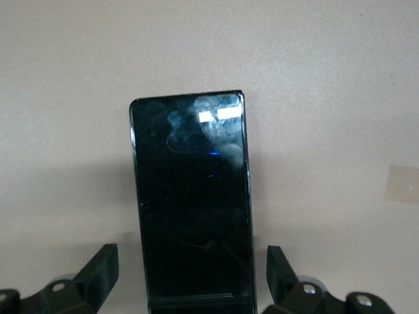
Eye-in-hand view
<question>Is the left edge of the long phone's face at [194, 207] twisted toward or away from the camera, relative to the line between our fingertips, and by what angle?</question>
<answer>away by 2 deg</answer>
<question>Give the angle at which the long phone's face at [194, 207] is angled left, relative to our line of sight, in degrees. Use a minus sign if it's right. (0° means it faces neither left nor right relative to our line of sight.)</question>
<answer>5</answer>
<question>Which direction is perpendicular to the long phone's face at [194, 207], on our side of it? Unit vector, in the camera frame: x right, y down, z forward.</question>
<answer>[-0.03, 0.06, -1.00]</answer>
